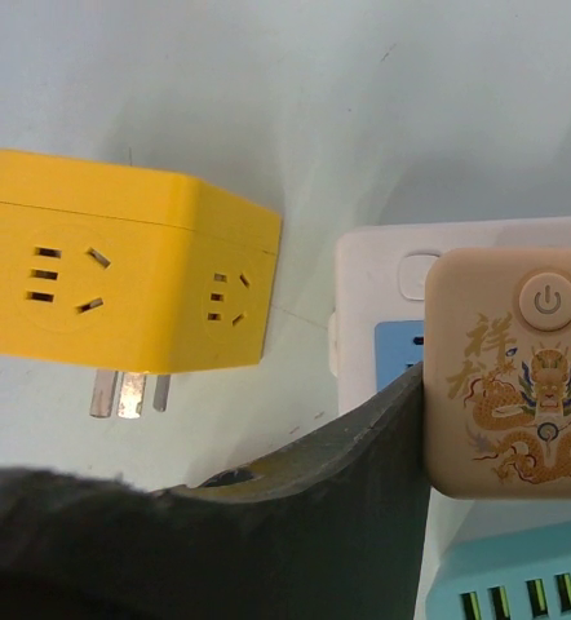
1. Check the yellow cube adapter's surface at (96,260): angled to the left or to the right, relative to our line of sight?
left
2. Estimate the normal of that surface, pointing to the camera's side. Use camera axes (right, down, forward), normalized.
(-0.42, -0.05, -0.90)
